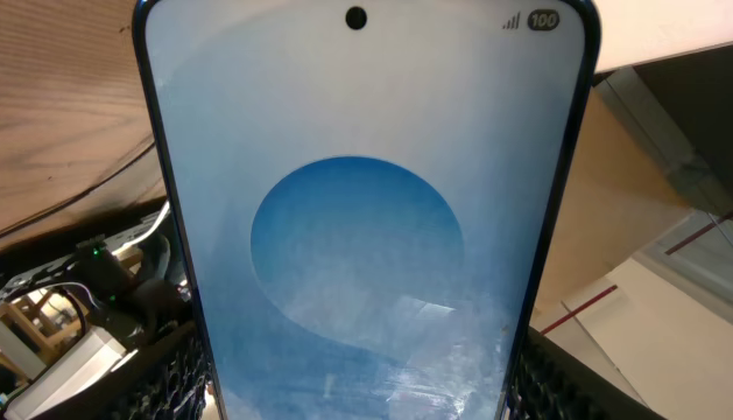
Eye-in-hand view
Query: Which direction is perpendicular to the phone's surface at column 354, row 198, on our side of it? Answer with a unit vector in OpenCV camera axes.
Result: [-0.03, 0.38, -0.92]
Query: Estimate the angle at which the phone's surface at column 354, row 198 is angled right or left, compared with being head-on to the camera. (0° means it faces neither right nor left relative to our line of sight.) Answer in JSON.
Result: {"direction": "left", "degrees": 4}
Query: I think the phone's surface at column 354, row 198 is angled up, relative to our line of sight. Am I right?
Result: no
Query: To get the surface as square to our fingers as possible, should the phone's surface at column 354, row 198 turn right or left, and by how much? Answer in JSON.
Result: {"turn": "right", "degrees": 2}
